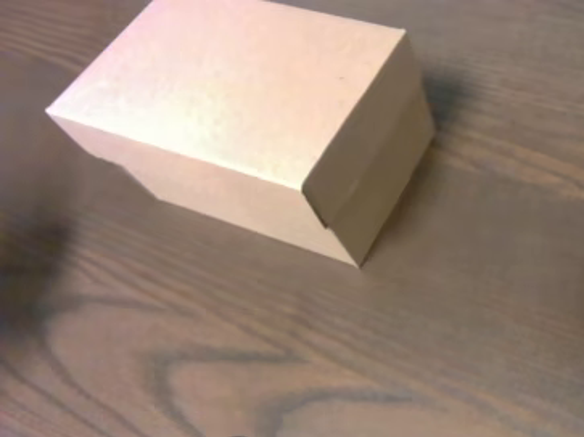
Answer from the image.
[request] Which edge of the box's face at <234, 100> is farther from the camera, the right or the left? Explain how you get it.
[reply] Normal (right, down, forward): [-0.42, -0.51, -0.75]
Result: left
